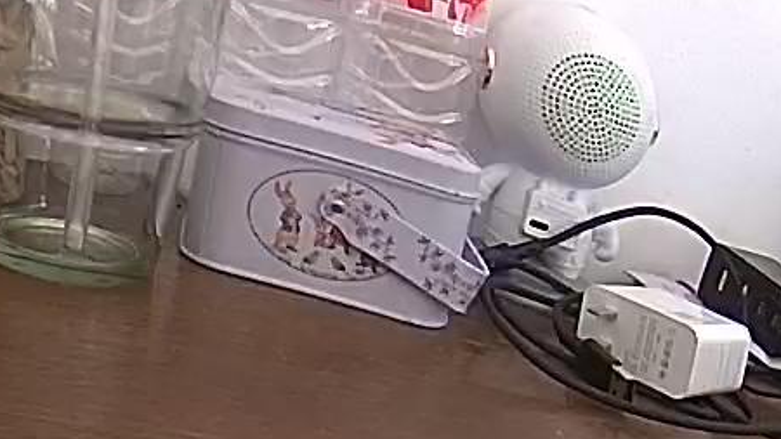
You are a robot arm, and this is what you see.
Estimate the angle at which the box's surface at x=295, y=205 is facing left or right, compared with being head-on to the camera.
Right by 4 deg
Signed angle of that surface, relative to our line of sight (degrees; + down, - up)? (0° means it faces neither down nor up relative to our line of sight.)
12
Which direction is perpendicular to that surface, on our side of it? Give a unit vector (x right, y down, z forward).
(0.13, 0.21, -0.97)
